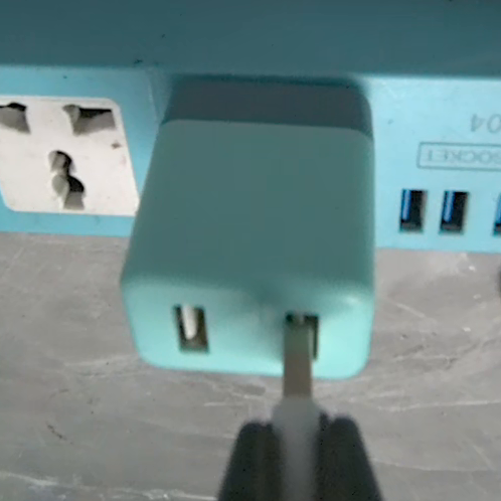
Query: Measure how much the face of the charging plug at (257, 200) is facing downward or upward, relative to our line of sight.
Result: upward by 37°
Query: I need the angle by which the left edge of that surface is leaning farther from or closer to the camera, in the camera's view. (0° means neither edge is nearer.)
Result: farther from the camera by 3°
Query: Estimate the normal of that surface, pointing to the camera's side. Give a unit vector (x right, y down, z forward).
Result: (-0.04, -0.55, -0.83)
